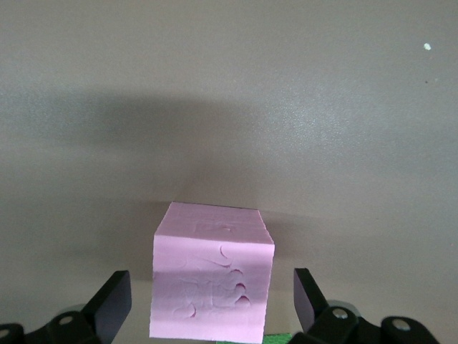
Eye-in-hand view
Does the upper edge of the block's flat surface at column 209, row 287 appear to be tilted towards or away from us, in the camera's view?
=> Towards.
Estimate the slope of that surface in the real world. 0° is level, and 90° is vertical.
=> 2°.
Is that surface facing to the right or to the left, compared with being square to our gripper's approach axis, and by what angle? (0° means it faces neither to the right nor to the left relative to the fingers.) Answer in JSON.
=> {"direction": "right", "degrees": 1}
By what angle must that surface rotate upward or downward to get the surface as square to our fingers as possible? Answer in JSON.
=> {"turn": "up", "degrees": 2}
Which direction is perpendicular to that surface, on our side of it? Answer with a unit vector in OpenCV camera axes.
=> x=0.02, y=0.14, z=-0.99
